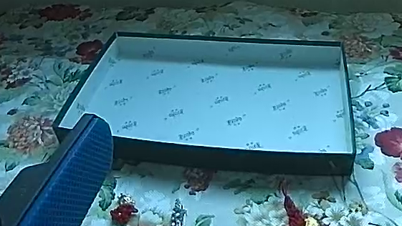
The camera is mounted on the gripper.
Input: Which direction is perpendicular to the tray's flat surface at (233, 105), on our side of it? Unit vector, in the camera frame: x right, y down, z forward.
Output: (-0.09, -0.74, -0.66)
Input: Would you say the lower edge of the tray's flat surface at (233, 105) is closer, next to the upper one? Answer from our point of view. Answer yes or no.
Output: yes
